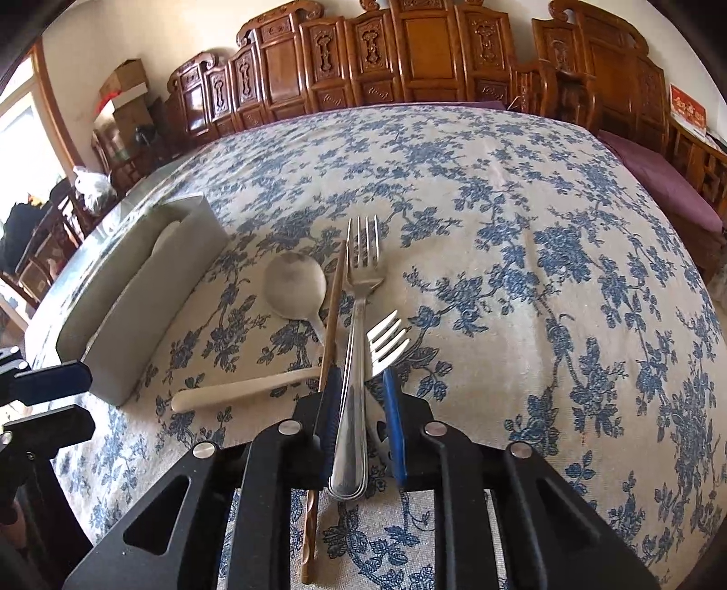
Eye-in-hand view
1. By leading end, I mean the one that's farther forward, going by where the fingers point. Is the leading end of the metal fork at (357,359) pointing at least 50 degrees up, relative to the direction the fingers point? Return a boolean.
False
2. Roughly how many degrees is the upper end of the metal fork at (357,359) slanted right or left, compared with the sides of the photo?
4 degrees right.
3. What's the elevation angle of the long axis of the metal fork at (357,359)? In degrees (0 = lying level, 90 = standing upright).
4 degrees.
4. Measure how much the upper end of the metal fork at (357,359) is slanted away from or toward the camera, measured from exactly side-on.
41 degrees away.
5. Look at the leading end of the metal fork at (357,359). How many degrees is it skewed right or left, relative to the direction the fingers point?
3 degrees right.
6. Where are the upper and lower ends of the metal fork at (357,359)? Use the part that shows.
(367,216) and (348,501)
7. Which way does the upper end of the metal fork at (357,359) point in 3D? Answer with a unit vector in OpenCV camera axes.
[0.04, -0.72, 0.69]
